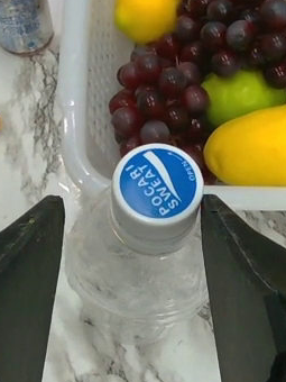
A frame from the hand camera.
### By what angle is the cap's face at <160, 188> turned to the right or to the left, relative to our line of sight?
7° right

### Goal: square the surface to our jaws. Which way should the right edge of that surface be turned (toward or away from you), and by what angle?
Turn it 6° toward me

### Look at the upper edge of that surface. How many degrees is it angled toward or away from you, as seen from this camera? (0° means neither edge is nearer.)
25° away

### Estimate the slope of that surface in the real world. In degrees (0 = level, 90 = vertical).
7°

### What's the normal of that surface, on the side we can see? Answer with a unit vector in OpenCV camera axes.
x=0.08, y=-0.42, z=-0.90

